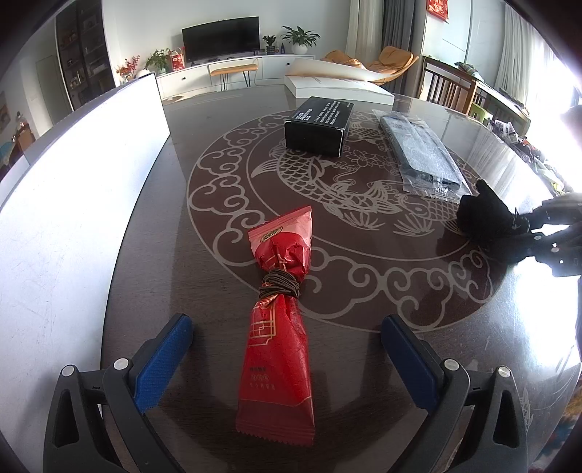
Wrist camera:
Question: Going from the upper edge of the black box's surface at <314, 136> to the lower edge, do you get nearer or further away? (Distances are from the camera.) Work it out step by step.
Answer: Normal (right, down, forward): x=-0.31, y=0.77, z=-0.56
Result: Further away

